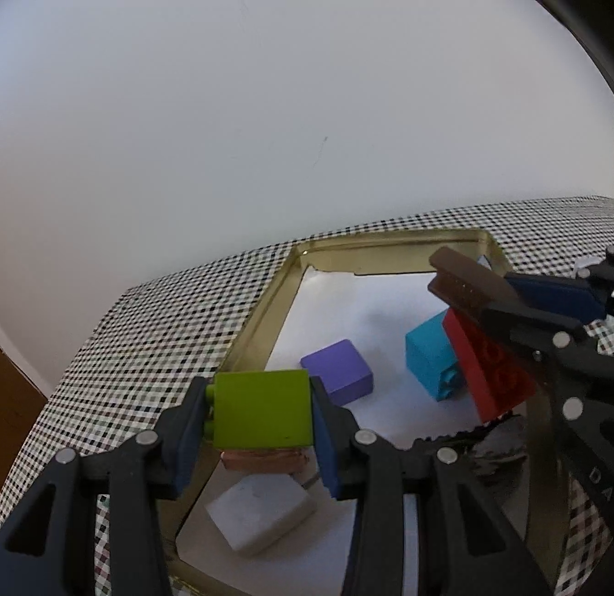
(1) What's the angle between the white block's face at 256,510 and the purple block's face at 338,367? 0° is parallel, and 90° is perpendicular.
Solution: 6°.
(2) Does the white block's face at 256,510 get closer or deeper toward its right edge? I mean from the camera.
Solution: Closer.
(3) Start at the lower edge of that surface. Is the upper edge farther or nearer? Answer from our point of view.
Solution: Farther.
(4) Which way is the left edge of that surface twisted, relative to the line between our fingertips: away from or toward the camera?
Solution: Away from the camera.
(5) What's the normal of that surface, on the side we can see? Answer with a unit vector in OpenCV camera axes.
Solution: x=-0.28, y=-0.80, z=-0.53
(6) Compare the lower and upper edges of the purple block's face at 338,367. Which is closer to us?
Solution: The lower edge.
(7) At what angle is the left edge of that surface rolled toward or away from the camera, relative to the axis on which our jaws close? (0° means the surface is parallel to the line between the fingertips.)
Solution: Away from the camera by 18°.
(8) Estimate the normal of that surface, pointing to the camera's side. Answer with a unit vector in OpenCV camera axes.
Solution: x=-0.20, y=-0.77, z=-0.60
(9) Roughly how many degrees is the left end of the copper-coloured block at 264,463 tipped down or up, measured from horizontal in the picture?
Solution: Up by 2°.
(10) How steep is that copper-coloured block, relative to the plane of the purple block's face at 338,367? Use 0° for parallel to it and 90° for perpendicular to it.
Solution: 11°.
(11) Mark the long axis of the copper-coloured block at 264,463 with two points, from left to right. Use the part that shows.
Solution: 220,460 and 308,463
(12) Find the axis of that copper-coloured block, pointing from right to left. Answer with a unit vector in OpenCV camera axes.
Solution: x=-1.00, y=0.03, z=-0.03
